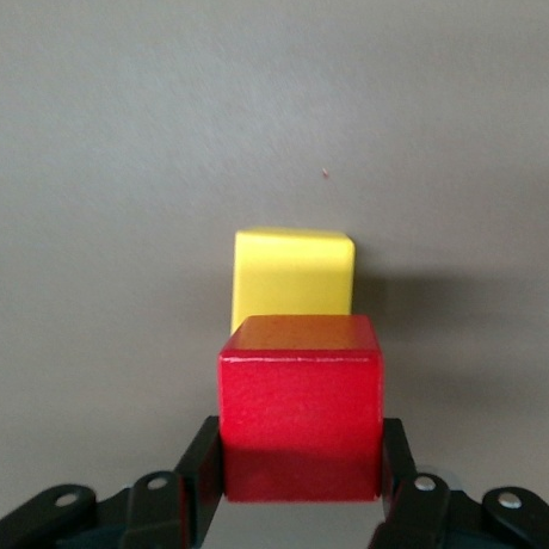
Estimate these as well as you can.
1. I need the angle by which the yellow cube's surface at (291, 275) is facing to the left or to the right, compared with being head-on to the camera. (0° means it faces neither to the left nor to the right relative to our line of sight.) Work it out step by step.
Normal (right, down, forward): (-0.09, 0.16, -0.98)
Result: left by 3°
